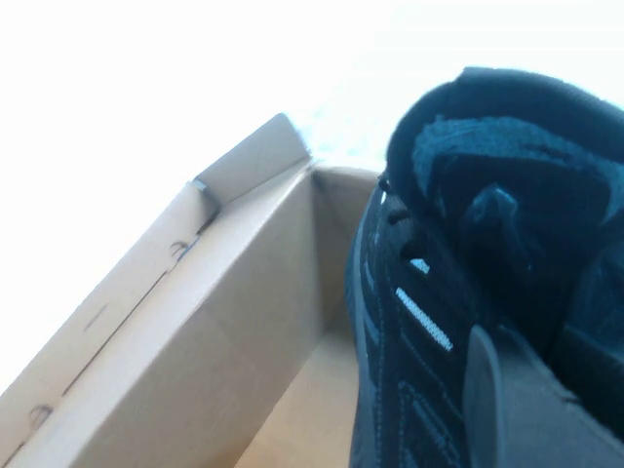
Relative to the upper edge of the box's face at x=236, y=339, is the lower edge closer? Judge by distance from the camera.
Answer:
no
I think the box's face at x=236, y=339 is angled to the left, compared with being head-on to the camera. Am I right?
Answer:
no
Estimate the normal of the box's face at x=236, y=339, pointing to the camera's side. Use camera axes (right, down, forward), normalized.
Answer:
[0.73, 0.20, -0.65]
